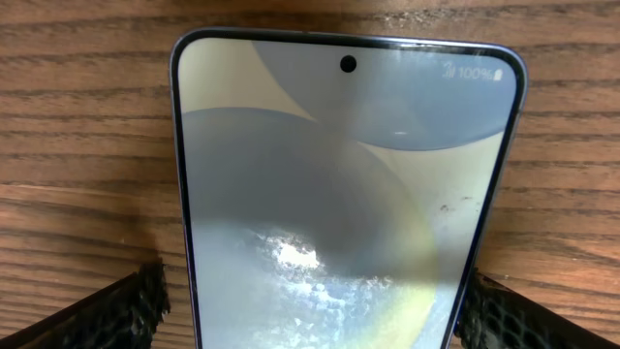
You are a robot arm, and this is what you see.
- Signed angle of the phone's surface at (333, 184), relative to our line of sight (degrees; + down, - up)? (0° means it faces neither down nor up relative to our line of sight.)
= 24
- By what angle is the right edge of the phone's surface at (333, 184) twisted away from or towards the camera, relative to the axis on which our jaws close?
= 0 degrees
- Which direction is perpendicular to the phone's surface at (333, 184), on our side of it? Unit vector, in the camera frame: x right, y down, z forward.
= [-0.01, 0.37, -0.93]
